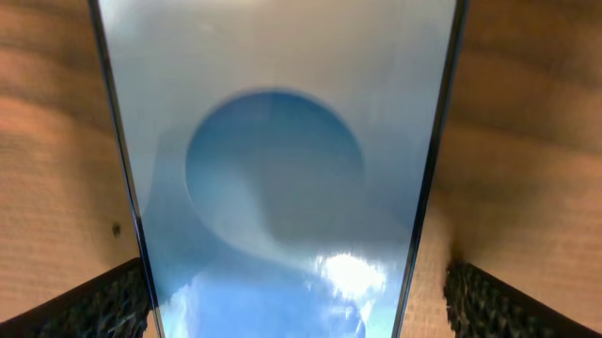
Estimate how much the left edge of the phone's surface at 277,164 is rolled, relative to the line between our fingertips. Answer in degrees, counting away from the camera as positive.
-1

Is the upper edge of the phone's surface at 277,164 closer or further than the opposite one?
closer

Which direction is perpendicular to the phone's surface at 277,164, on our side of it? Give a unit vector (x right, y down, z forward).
(0.00, 0.35, -0.94)

